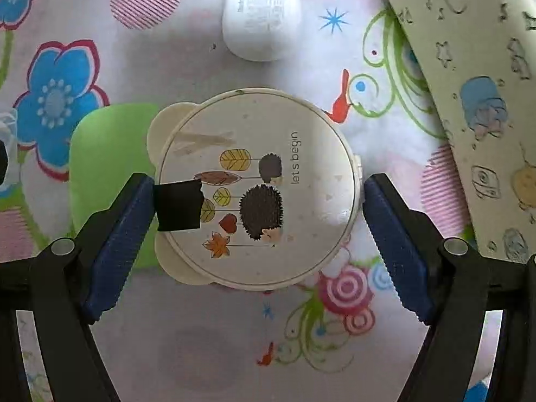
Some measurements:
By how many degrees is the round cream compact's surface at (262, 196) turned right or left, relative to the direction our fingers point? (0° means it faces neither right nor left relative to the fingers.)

5 deg left

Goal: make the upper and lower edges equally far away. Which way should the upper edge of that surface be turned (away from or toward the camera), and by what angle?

turn it 2 deg away from the camera

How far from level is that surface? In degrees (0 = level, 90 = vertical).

3 deg

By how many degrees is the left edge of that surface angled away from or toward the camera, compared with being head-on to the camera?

4 deg away from the camera

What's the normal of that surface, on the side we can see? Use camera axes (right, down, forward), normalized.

[-0.05, 0.06, -1.00]

